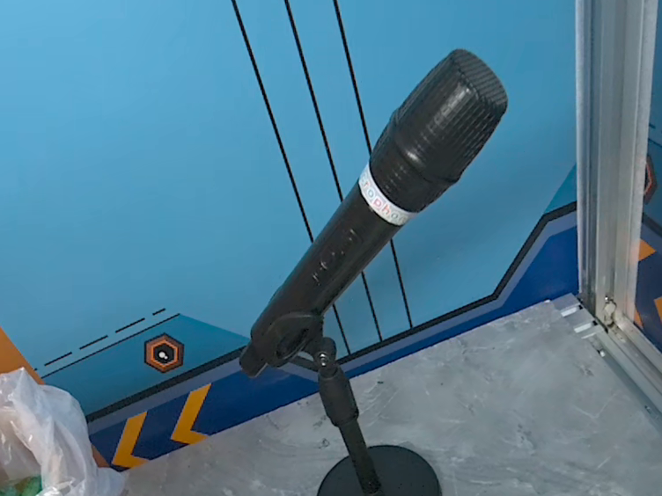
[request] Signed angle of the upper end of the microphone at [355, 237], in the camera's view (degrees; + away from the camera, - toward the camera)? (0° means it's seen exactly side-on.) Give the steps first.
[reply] Ends: upper [487, 66]; lower [248, 375]
Axis, lower to upper (right, down, forward): (0.54, -0.64, -0.54)
Result: -33
